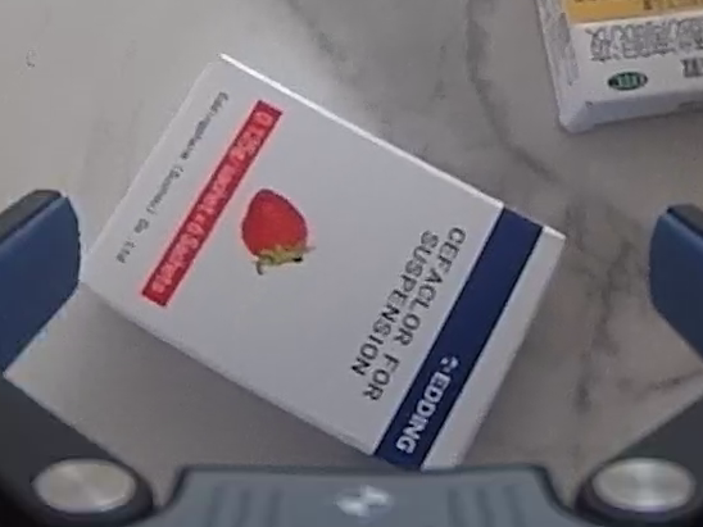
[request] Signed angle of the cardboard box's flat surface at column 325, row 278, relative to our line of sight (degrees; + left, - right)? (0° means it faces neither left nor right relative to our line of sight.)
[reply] -3
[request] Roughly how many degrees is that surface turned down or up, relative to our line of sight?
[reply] 7 degrees up
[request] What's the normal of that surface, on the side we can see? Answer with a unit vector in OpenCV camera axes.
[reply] x=0.08, y=-0.14, z=-0.99
